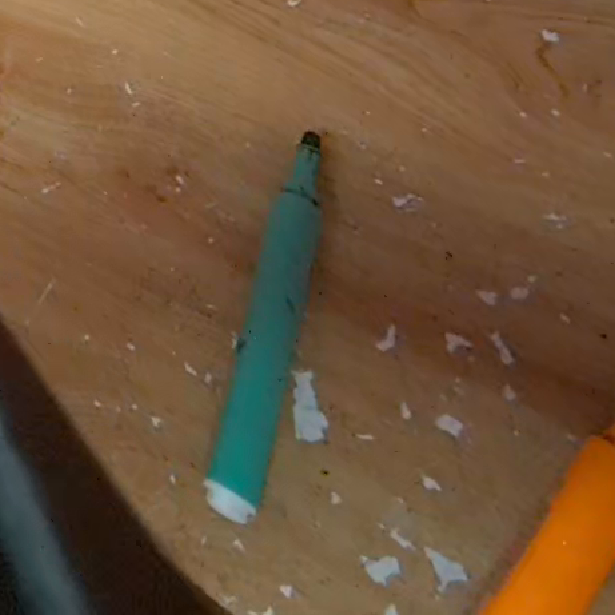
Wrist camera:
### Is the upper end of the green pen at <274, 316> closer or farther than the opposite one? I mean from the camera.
farther

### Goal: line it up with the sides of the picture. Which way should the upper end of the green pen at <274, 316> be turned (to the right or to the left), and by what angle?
turn it 13 deg to the left

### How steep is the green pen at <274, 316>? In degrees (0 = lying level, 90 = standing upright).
0 deg

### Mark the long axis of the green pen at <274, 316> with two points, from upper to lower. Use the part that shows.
<315, 132> and <228, 519>

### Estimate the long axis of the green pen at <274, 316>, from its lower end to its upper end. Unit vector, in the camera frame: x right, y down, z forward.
(0.31, -0.92, 0.24)

